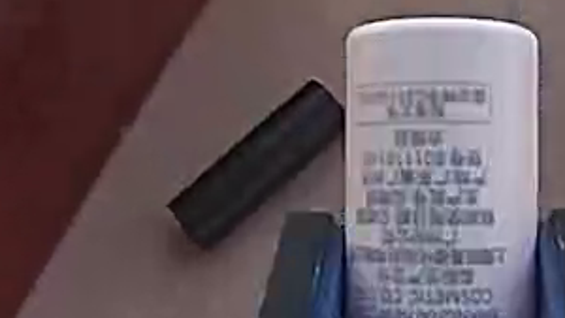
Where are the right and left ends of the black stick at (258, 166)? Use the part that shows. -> (339, 98) and (178, 234)
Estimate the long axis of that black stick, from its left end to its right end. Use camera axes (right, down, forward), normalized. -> x=0.75, y=-0.64, z=0.17
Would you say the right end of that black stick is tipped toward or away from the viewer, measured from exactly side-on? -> Away
